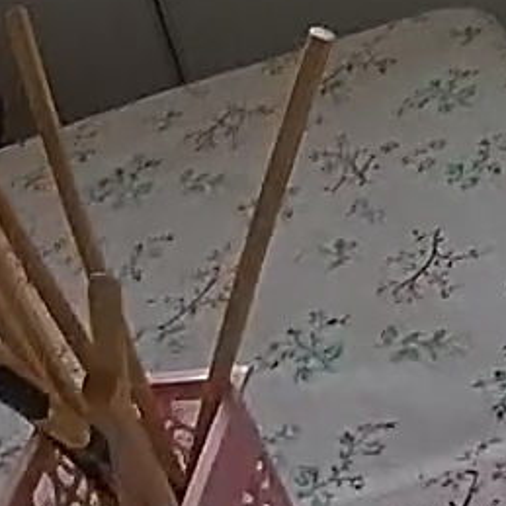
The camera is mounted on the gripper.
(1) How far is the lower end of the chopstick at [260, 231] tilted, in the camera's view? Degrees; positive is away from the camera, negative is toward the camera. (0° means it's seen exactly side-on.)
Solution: 31
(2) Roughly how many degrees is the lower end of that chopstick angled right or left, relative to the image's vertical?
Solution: 16 degrees left.
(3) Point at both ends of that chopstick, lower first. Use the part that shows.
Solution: [205, 437] and [324, 28]
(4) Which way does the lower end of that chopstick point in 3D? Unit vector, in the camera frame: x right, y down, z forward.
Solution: [-0.24, 0.82, 0.52]
